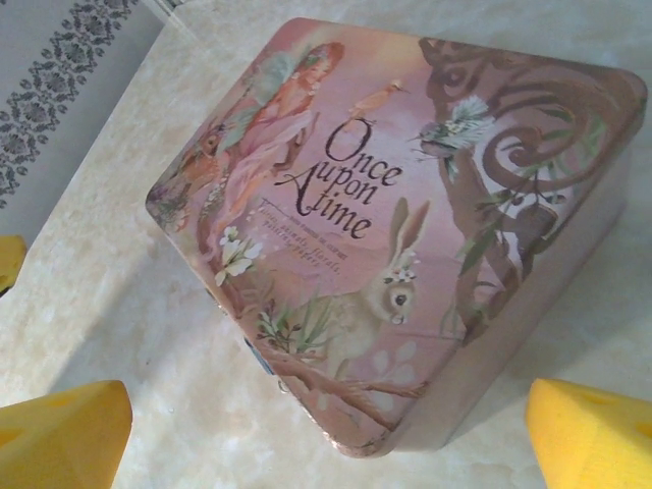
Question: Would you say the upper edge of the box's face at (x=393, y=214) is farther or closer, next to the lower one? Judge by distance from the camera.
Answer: farther

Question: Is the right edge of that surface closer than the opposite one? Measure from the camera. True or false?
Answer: true

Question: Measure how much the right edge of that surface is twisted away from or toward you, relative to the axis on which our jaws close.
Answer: 30 degrees toward

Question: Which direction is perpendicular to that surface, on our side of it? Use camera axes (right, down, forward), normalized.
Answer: (-0.50, -0.42, -0.75)

